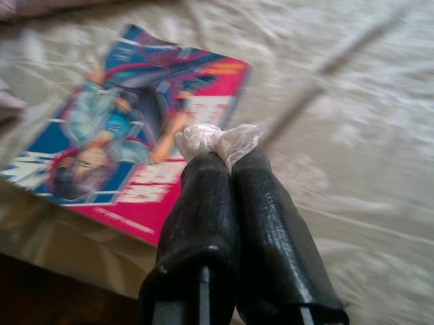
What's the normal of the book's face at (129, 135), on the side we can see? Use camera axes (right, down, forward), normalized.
x=0.03, y=-0.48, z=-0.88
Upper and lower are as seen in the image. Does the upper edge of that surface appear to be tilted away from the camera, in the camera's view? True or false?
True.
